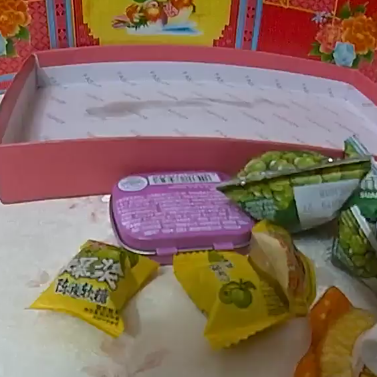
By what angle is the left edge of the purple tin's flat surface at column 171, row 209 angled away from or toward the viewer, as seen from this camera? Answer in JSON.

{"direction": "toward", "degrees": 5}

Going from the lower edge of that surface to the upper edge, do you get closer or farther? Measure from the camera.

Farther

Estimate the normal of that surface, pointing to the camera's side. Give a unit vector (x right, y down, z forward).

[0.09, -0.80, -0.59]

